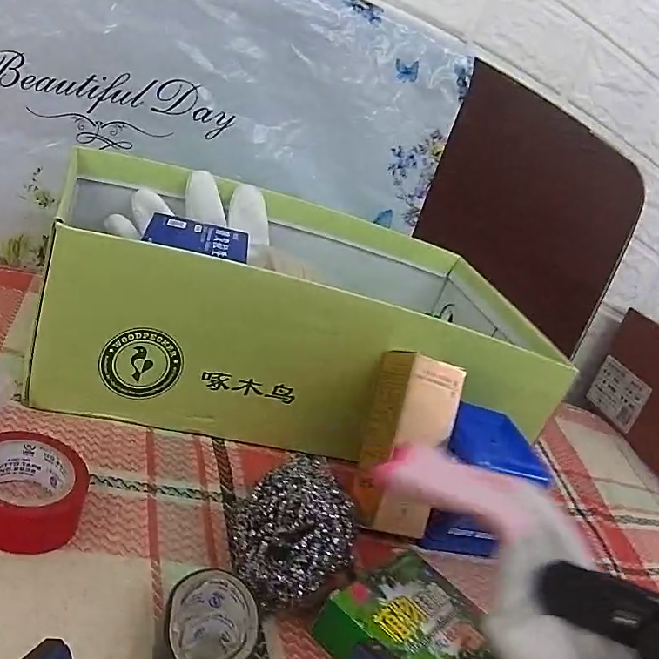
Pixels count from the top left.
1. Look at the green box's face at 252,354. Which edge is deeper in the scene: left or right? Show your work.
Normal (right, down, forward): x=0.28, y=0.48, z=-0.83
Result: Right.
